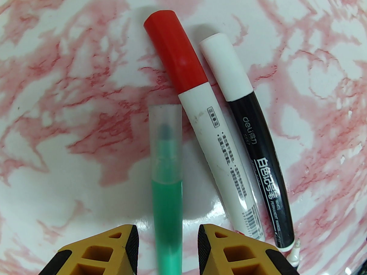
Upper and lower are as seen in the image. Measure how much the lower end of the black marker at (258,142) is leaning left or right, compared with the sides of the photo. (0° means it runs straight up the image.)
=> Right by 20 degrees.
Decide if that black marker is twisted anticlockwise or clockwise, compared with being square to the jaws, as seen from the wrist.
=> Anticlockwise.
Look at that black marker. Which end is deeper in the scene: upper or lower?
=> The lower end.
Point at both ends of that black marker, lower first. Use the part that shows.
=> (287,251) and (210,36)
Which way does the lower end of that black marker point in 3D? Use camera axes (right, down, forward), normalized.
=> [0.43, 0.88, 0.18]
